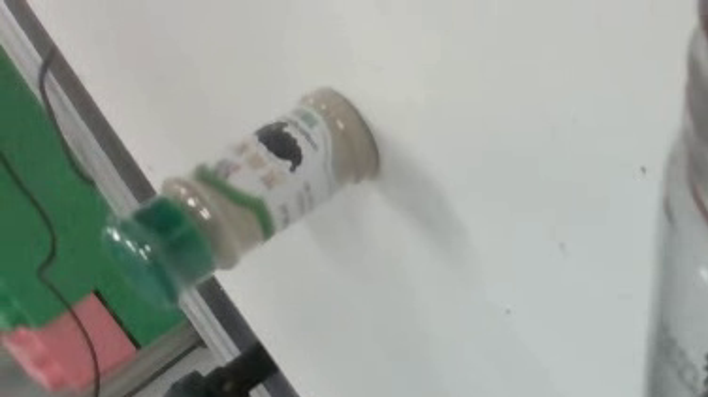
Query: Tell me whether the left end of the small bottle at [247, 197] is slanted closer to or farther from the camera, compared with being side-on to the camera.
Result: Closer
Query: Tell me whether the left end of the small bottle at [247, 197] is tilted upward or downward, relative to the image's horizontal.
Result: Down
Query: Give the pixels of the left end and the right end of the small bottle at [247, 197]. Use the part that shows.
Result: [130, 281] and [360, 115]
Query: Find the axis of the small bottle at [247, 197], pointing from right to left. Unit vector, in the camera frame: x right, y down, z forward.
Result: [-0.72, 0.56, -0.42]
